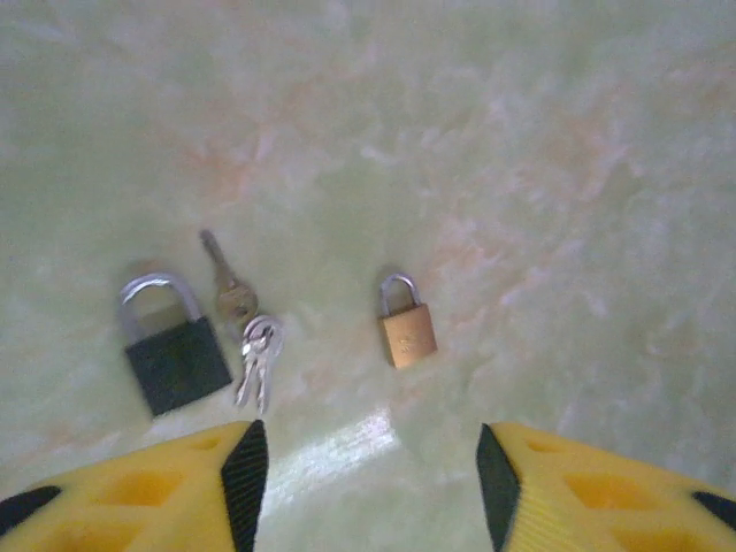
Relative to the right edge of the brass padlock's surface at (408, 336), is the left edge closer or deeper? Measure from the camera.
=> closer
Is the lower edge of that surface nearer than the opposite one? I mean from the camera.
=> no
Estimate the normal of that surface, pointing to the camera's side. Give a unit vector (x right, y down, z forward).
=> x=0.44, y=0.09, z=-0.89
